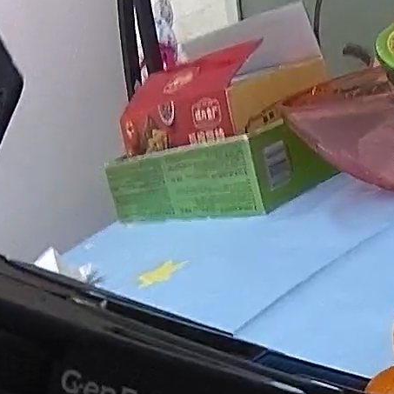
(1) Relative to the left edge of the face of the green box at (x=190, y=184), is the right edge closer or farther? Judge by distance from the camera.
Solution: closer
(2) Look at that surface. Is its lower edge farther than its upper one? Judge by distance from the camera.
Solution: yep
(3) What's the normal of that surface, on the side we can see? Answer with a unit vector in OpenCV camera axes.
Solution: x=-0.76, y=0.36, z=-0.54
